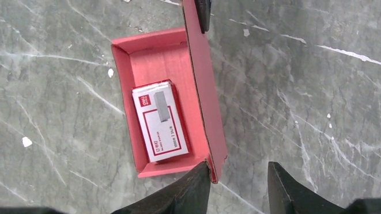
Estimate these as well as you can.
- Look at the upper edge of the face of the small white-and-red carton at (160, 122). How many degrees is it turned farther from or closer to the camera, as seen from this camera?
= farther from the camera by 1 deg
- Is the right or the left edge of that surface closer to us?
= the right edge
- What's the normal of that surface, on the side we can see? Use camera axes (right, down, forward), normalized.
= [-0.16, -0.08, -0.98]
